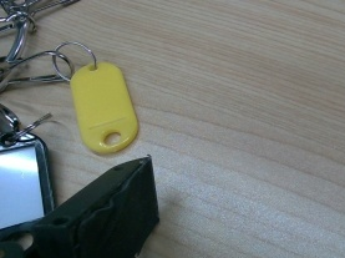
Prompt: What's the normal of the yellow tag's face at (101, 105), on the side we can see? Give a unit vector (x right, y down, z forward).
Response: x=-0.24, y=-0.51, z=-0.82

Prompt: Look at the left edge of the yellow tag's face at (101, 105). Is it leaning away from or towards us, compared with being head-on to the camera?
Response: away

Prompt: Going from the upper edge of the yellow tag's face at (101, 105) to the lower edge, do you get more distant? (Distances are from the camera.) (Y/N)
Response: N

